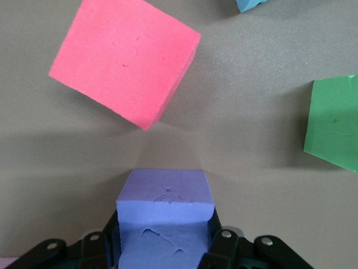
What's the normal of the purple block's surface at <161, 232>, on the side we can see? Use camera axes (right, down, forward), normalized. x=0.04, y=0.18, z=-0.98
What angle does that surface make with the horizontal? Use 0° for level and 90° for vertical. 3°
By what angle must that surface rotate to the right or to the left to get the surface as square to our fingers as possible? Turn it 2° to the left
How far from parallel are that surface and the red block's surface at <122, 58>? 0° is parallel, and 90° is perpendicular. 2°
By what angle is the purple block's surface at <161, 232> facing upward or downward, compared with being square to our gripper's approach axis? 4° downward
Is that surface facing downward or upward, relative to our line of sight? Downward
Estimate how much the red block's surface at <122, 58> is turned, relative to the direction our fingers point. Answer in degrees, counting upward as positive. -3
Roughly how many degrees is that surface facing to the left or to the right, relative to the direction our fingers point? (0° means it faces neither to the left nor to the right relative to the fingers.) 0°
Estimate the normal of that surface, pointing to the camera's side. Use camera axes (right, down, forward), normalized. x=0.01, y=0.16, z=-0.99
